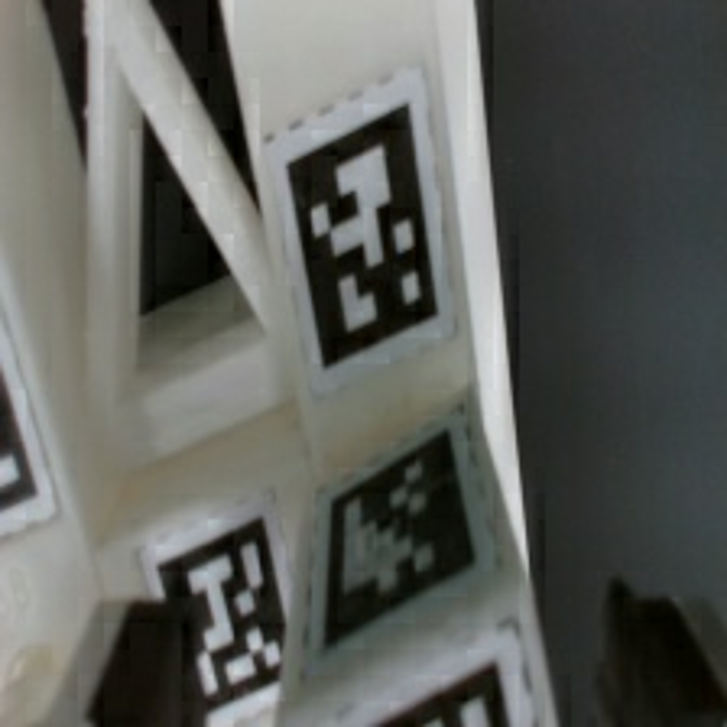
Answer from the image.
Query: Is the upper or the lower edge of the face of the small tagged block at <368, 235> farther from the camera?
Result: lower
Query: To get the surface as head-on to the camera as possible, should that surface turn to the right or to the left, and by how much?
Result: turn it left by 2 degrees
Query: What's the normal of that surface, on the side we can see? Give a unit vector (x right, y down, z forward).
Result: x=0.03, y=0.33, z=-0.94
